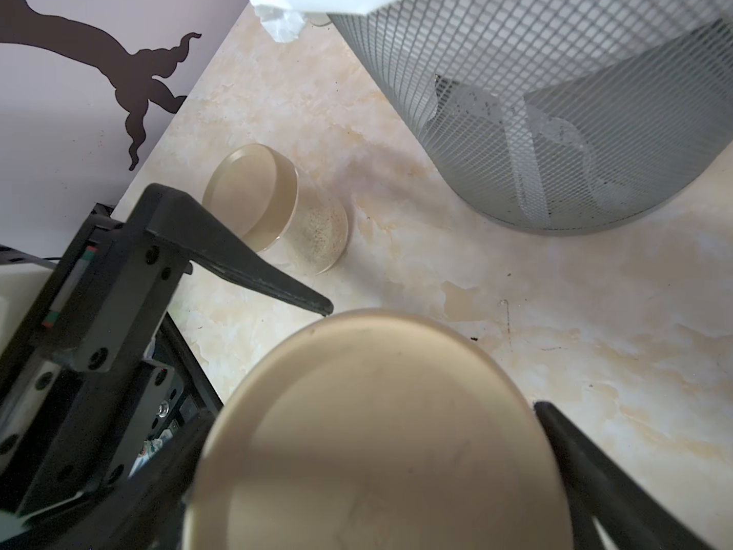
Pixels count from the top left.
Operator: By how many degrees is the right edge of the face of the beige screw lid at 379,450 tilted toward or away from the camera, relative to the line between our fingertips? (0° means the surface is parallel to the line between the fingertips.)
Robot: Toward by 2 degrees.
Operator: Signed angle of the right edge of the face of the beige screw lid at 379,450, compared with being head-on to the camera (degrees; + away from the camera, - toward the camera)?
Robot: -2
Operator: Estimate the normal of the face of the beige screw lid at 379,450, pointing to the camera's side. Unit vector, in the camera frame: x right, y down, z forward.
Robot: [-0.06, -0.21, -0.98]
